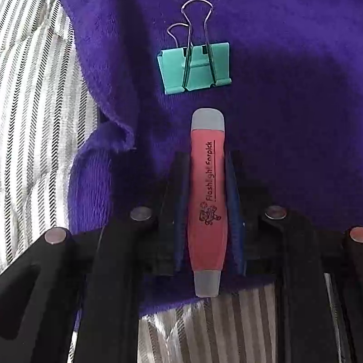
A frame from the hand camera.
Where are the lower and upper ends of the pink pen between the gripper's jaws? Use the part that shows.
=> <206, 297> and <206, 108>
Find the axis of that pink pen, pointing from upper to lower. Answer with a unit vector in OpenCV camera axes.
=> [-0.03, 0.98, -0.18]
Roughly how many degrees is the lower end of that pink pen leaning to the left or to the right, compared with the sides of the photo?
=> 0°
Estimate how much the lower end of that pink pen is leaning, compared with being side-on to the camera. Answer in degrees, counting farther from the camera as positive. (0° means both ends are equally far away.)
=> -6
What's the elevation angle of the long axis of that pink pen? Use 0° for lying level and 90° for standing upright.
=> 2°
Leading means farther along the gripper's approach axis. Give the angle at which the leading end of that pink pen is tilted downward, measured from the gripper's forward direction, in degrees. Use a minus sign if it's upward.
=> -45
